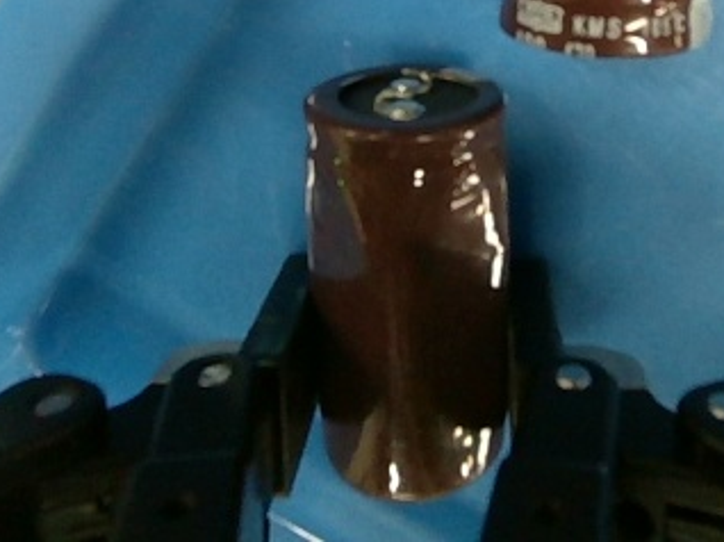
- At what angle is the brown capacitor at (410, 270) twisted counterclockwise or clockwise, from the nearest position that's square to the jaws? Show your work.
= Ends: lower (419, 500); upper (403, 66)
Axis, upper to lower (right, down, forward): (0.06, 0.88, 0.46)
Fingers: (0.12, -0.37, 0.92)
Result: 0°
